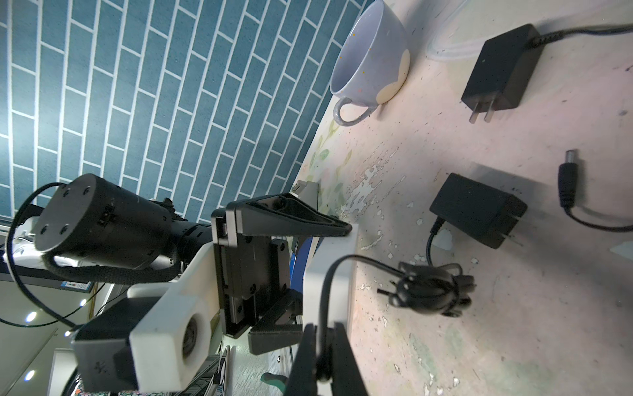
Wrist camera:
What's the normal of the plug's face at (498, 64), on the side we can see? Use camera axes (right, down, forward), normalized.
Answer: [-0.86, -0.32, -0.41]
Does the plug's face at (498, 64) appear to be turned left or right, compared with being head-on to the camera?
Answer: Left
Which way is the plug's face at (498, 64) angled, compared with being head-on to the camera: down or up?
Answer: Up
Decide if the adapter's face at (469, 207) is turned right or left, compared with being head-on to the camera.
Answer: Left
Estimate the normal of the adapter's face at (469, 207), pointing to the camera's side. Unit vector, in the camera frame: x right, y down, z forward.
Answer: [-0.85, -0.35, -0.40]
